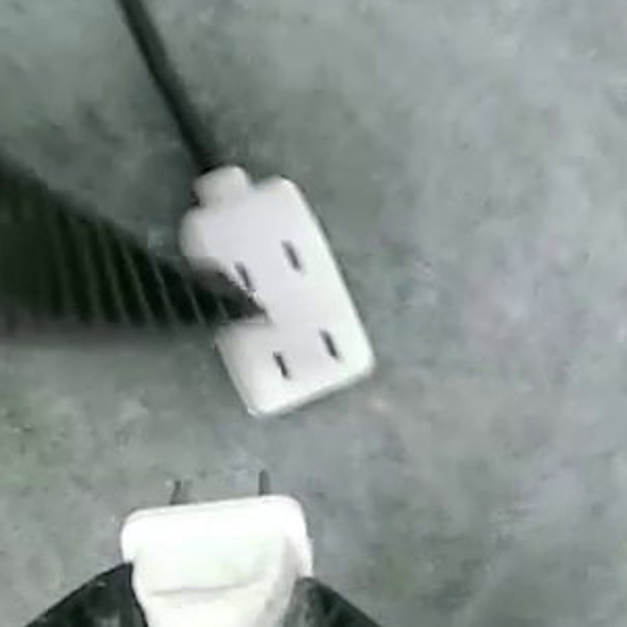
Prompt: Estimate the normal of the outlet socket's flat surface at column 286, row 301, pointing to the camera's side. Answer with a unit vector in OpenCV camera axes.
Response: x=0.19, y=-0.11, z=-0.98

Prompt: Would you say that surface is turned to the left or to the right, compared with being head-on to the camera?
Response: Right.

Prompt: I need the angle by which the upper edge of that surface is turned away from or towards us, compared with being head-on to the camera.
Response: Away by 7 degrees.

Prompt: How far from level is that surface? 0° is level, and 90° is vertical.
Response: 8 degrees.

